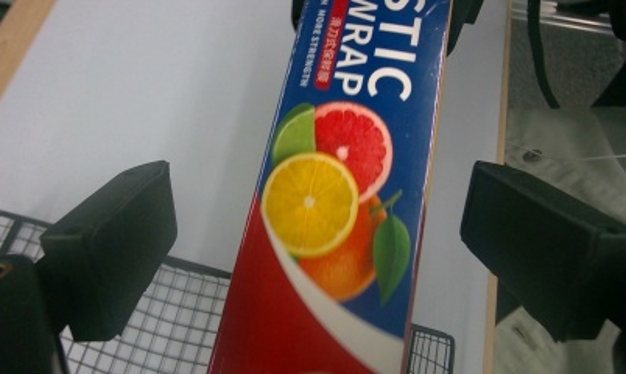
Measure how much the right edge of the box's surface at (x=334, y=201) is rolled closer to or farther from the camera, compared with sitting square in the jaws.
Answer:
closer by 6 deg
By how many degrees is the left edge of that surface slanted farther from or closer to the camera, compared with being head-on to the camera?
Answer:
0 deg
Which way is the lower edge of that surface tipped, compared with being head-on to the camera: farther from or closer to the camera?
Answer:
closer
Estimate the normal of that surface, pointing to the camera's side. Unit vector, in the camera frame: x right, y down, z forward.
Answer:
(-0.05, -0.29, -0.96)
